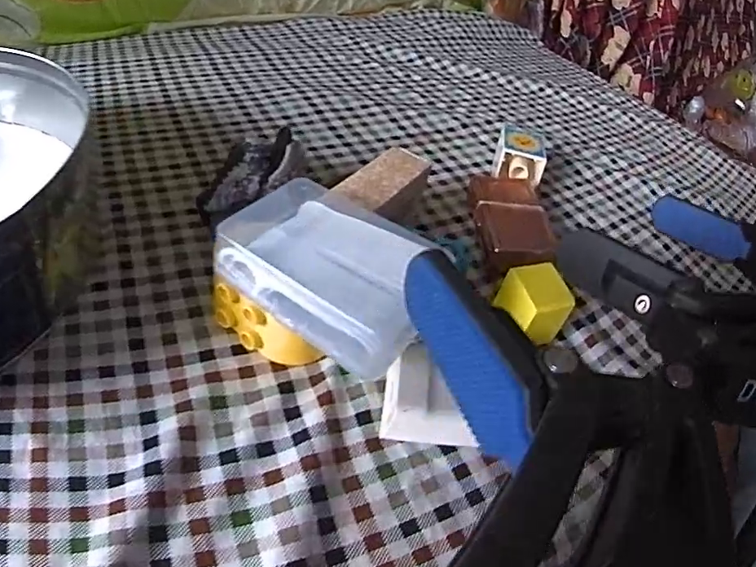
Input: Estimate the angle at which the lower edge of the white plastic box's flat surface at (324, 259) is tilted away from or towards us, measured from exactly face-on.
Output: towards us by 44°
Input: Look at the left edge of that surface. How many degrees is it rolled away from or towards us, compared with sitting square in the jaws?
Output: towards us by 1°
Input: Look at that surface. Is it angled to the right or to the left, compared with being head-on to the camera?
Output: to the right
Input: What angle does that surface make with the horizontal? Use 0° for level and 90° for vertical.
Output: 4°
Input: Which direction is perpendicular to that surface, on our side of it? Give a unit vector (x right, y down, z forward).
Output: x=0.26, y=-0.66, z=-0.71
